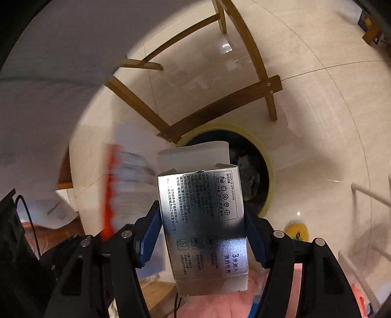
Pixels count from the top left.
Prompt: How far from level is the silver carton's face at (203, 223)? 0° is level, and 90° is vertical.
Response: 28 degrees.

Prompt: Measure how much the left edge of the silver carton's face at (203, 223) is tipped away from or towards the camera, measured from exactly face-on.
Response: Towards by 3 degrees.

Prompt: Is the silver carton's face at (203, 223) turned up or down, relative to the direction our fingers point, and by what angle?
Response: Up by 25 degrees.

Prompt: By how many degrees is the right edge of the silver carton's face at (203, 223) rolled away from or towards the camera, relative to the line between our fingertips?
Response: Away by 2 degrees.

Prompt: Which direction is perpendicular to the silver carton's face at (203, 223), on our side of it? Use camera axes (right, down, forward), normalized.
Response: [0.00, -0.23, -0.97]

